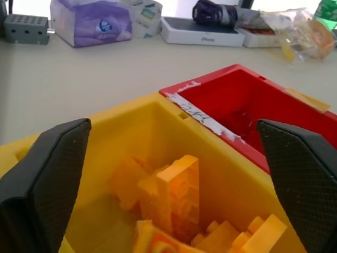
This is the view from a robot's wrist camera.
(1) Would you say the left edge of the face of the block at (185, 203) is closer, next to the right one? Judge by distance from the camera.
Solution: yes
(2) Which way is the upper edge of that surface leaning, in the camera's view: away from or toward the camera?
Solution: toward the camera
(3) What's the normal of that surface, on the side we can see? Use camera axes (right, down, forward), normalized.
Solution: x=0.71, y=0.19, z=-0.68
